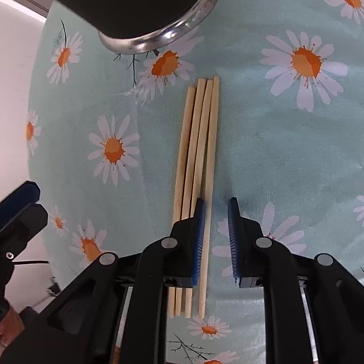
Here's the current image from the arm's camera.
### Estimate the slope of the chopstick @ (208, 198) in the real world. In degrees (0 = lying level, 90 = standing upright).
1 deg

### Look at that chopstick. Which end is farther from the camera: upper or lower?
lower

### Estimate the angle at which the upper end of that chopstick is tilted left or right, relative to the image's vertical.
3 deg right

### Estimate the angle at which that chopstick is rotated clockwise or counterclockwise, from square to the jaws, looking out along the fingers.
4 deg clockwise

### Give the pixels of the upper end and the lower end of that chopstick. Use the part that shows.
(216, 75) and (201, 318)

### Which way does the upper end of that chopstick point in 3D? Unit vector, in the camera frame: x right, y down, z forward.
(0.04, -0.98, -0.19)

